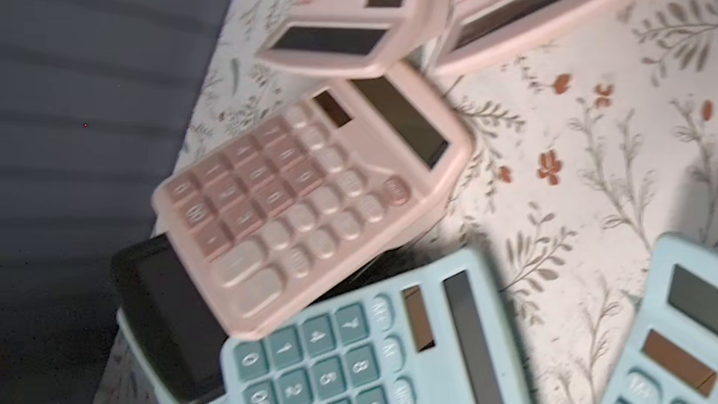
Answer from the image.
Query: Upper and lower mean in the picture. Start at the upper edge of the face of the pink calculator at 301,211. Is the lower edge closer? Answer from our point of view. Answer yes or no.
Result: yes
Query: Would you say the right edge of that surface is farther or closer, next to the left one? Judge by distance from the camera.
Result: closer
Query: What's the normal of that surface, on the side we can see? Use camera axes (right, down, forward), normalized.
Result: [-0.48, -0.53, -0.70]
